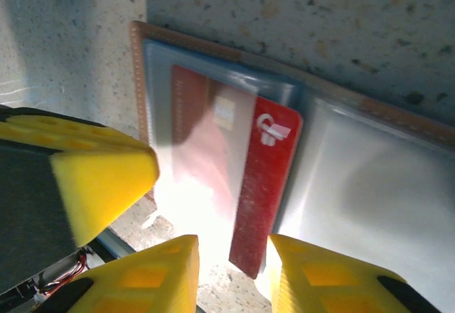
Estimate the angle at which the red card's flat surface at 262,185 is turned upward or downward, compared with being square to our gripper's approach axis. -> 1° down
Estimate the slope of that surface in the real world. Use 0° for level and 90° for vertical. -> 2°
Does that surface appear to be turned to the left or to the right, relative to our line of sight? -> Left
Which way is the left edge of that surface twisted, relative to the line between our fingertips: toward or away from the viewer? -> Away
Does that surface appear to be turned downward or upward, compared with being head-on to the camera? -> Down
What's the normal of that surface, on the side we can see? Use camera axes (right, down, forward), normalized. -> x=-0.64, y=0.39, z=-0.66
